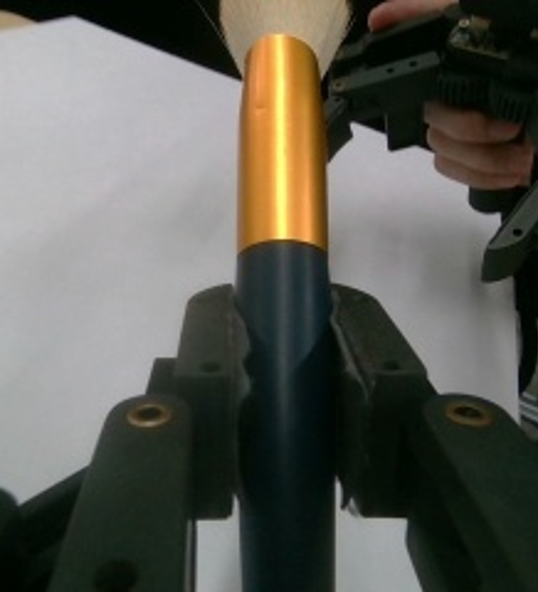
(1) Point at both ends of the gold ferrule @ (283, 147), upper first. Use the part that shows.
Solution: (283, 34) and (283, 249)
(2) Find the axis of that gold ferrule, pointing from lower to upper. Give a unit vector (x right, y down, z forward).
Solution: [0.01, -0.94, 0.34]
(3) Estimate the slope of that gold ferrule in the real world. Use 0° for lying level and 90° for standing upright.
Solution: 31°
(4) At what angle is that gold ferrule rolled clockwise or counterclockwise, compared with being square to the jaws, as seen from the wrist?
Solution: 3° clockwise
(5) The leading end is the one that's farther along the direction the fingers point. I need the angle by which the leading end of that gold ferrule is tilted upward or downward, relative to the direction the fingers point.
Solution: 53° upward
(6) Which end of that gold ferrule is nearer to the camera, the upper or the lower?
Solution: the lower end
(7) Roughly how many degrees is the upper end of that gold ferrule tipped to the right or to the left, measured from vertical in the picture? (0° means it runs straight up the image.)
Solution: 0°
